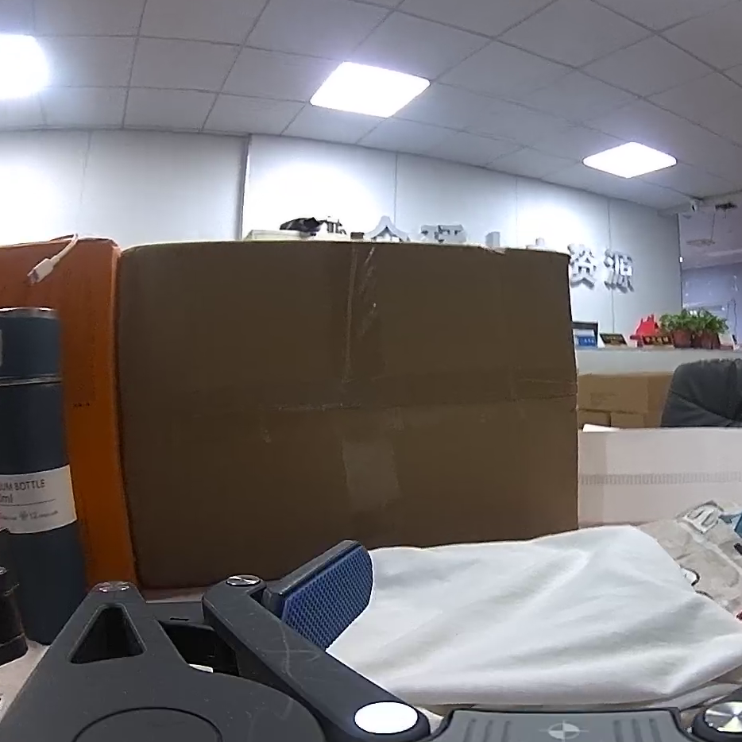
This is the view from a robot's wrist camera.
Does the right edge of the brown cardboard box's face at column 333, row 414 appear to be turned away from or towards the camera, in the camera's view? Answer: Away
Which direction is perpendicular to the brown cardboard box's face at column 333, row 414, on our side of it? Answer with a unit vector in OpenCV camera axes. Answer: x=0.21, y=-0.05, z=-0.98
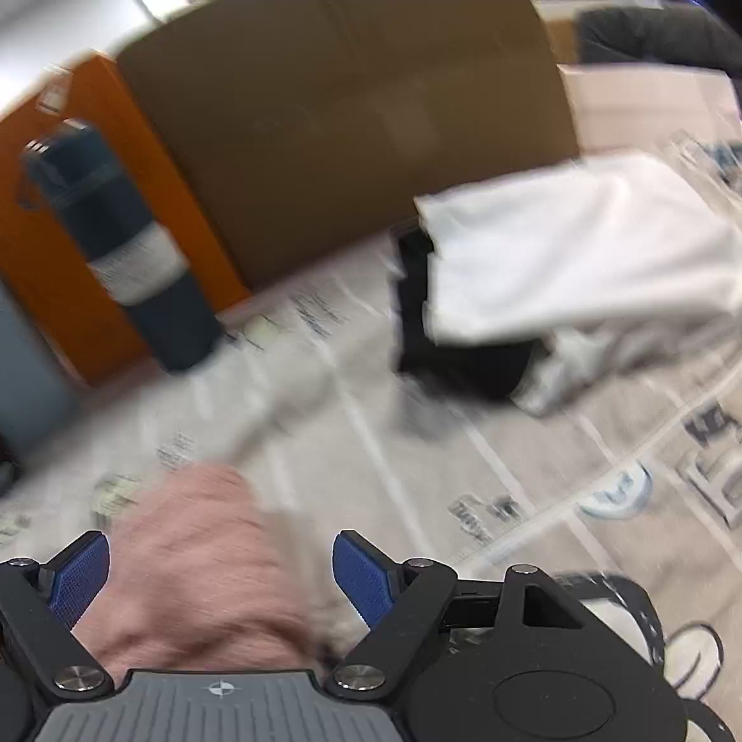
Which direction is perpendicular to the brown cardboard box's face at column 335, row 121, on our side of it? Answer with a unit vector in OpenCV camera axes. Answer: x=0.26, y=0.48, z=-0.84
